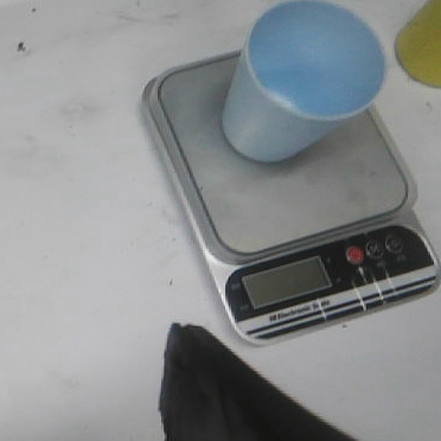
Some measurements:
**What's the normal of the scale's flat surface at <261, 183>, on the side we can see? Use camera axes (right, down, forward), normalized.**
x=0.28, y=-0.31, z=-0.91

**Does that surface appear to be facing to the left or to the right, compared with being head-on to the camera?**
To the right

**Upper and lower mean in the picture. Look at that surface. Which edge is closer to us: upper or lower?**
The lower edge

